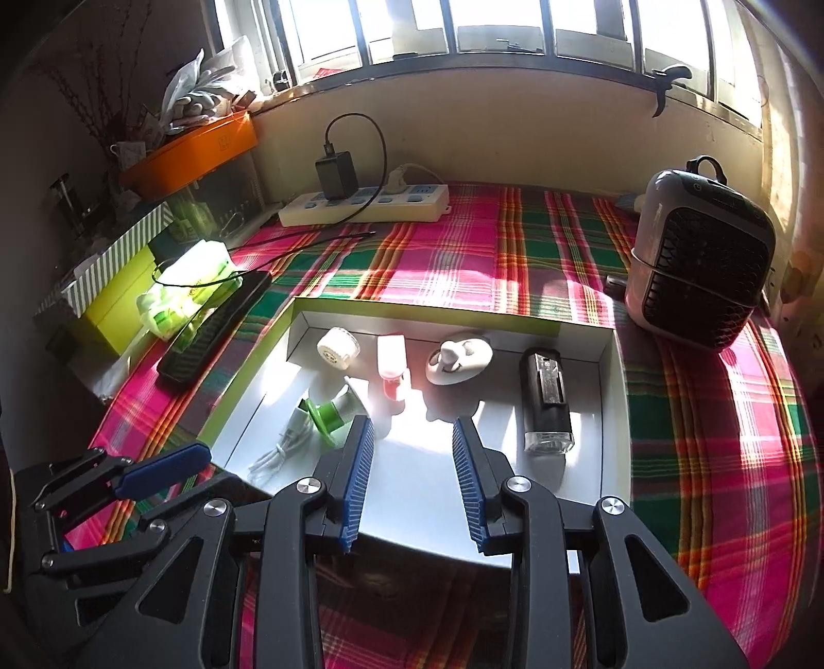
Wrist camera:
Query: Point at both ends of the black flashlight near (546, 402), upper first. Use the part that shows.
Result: (539, 347) and (549, 457)
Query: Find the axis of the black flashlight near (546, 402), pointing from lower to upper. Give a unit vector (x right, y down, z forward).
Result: [0.14, -0.75, 0.64]
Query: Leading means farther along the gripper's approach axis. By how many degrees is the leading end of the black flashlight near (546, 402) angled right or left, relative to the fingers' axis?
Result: 10 degrees right
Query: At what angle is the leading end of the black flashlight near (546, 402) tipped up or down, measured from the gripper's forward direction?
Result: 37 degrees up
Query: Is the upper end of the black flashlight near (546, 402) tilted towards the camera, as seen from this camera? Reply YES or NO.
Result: NO
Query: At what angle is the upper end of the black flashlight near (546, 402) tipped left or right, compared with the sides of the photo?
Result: 5 degrees left
